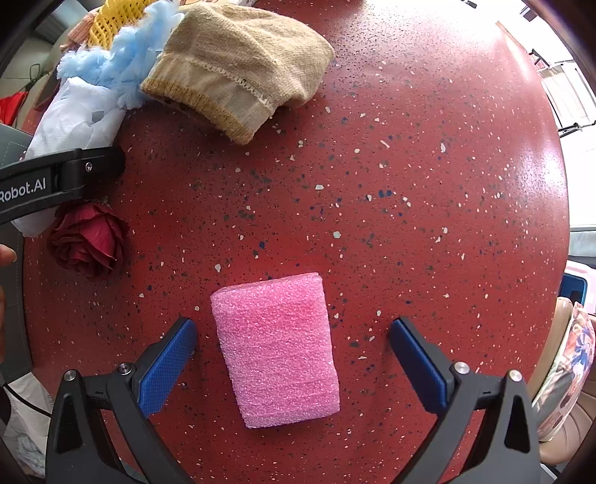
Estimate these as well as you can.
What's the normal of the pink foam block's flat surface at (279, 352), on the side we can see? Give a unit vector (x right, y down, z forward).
(0.05, -0.09, -0.99)
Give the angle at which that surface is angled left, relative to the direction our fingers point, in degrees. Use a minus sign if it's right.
-1
